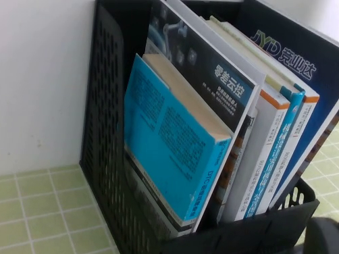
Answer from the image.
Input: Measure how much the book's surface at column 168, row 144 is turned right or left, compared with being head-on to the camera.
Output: Left by 57°.
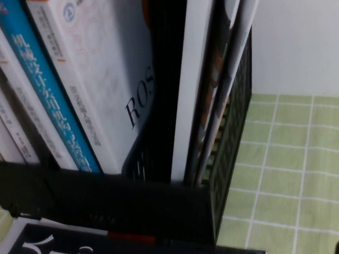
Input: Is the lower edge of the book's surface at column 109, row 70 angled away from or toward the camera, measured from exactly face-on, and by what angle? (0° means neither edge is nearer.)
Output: Away from the camera by 4°.
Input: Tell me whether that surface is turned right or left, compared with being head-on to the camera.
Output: Right.
